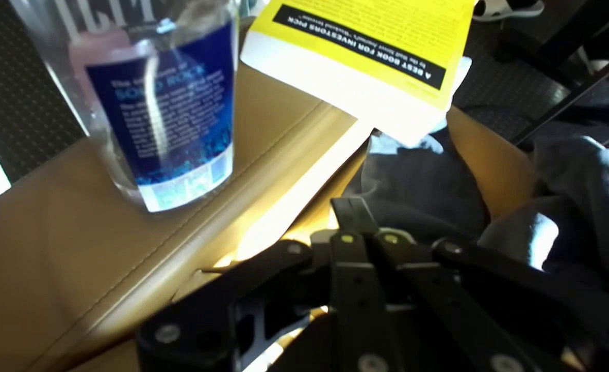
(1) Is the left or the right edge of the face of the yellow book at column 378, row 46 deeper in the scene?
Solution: the right edge
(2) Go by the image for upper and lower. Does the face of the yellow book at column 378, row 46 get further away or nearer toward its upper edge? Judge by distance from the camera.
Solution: further away
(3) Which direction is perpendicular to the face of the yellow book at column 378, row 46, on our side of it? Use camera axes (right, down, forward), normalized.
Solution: x=0.17, y=-0.42, z=-0.89
